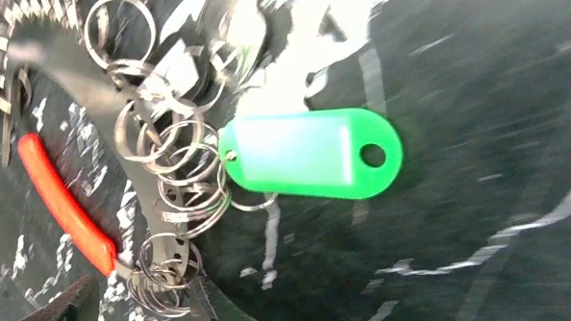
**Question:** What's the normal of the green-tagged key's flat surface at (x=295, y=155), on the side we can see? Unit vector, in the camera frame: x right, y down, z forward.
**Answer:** x=-0.50, y=0.14, z=-0.85

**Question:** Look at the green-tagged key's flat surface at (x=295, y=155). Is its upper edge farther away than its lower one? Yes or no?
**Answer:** no

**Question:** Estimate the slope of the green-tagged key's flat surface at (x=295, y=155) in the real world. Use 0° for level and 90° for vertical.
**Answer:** 2 deg

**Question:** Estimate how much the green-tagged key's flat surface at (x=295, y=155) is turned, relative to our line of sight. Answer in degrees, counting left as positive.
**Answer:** 29

